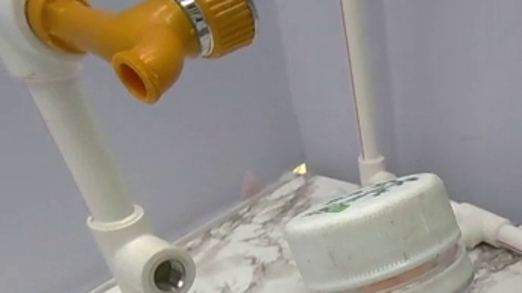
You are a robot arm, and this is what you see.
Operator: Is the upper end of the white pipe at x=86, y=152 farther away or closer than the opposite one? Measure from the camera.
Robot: Closer
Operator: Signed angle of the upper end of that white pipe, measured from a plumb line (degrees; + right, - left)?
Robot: -2
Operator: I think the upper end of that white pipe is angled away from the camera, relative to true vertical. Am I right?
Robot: No
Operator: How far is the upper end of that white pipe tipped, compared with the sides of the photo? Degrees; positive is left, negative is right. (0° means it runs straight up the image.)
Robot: 26
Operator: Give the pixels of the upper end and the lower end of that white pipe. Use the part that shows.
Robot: x=48, y=78 and x=118, y=219
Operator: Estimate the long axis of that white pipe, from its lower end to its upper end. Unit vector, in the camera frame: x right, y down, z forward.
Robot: x=-0.10, y=-0.78, z=-0.61
